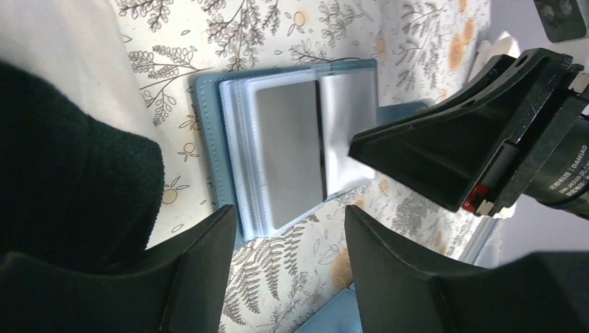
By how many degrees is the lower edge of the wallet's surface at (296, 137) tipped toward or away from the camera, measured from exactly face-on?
7 deg away
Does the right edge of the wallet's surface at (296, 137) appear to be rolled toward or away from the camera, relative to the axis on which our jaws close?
away
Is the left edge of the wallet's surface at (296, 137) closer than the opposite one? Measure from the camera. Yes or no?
yes
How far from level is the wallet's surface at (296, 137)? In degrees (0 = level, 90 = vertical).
3 deg
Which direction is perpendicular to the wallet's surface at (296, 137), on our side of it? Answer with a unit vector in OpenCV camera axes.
(0.70, 0.15, -0.70)
